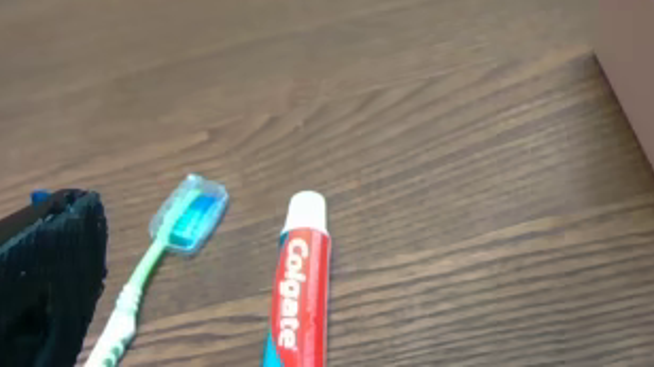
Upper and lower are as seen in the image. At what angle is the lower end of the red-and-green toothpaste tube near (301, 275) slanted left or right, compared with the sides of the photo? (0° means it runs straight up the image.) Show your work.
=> Ends: lower (293, 366); upper (310, 191)
Result: left by 6 degrees
